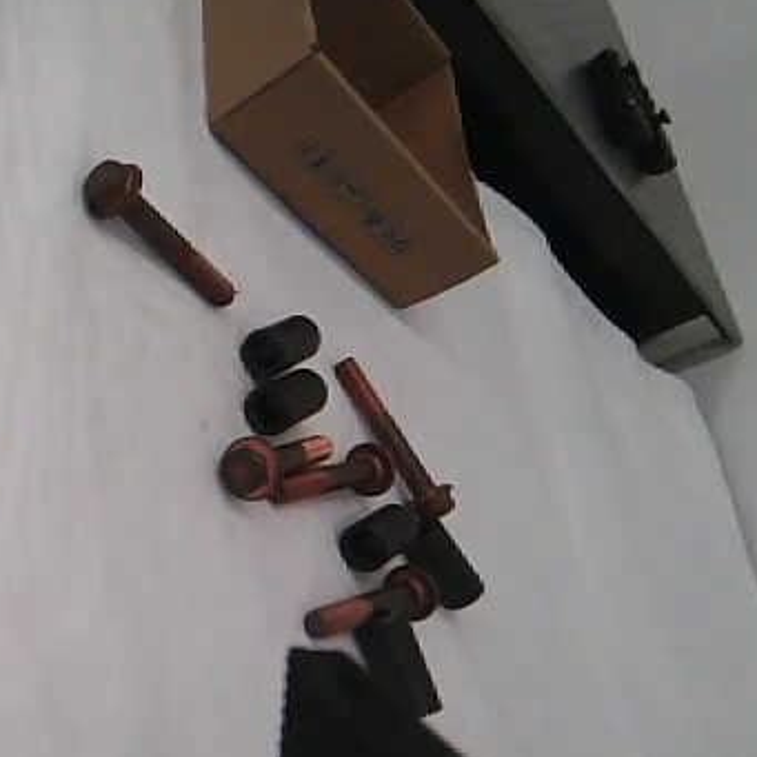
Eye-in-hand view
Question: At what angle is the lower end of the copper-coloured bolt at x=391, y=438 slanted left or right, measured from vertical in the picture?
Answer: Right by 33°

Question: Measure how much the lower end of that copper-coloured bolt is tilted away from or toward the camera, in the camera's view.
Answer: Away from the camera by 5°

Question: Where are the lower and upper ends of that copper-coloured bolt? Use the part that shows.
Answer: x=443, y=516 and x=341, y=362

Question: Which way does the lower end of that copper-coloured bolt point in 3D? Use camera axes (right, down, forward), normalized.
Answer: (0.53, 0.84, 0.04)

